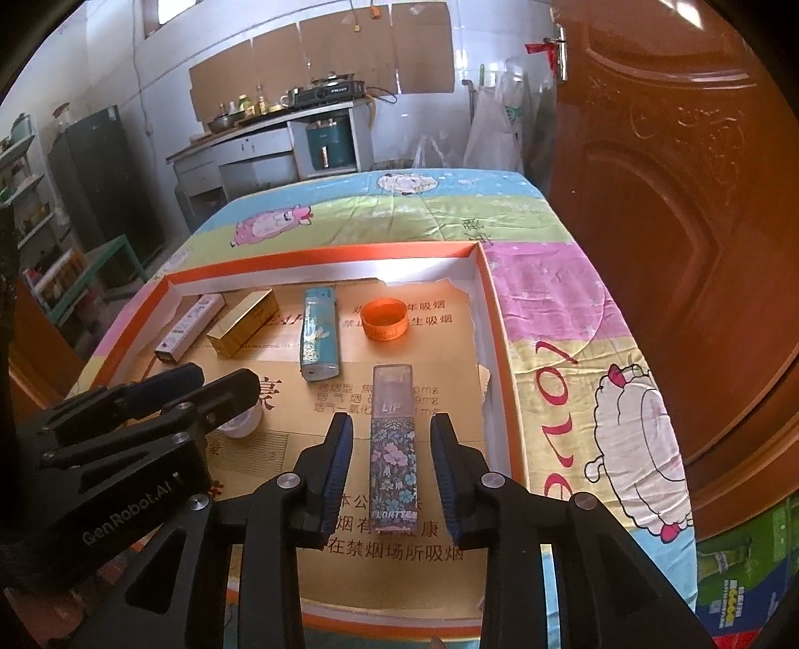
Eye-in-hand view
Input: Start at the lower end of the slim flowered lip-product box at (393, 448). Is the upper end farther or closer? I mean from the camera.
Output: Farther.
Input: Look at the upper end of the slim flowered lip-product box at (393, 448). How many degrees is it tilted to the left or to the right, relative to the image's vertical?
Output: 0 degrees.
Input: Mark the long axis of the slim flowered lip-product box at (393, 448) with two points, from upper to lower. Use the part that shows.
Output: (393, 364) and (393, 531)
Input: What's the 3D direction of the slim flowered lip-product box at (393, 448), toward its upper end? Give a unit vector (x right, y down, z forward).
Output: [-0.01, -0.73, 0.69]
